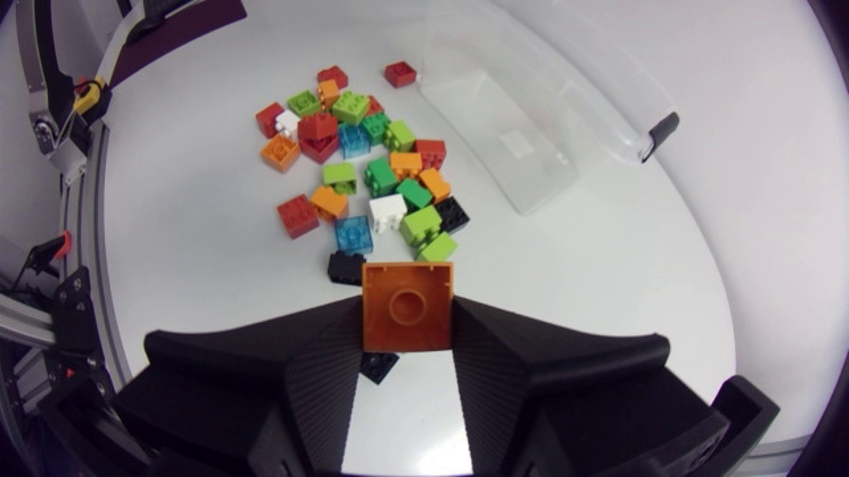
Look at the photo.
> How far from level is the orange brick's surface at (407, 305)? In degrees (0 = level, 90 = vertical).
19°.
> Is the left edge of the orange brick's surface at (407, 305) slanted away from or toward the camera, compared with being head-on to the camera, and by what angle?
0°.
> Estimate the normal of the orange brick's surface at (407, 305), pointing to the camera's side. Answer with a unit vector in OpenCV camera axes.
x=0.05, y=-0.07, z=-1.00
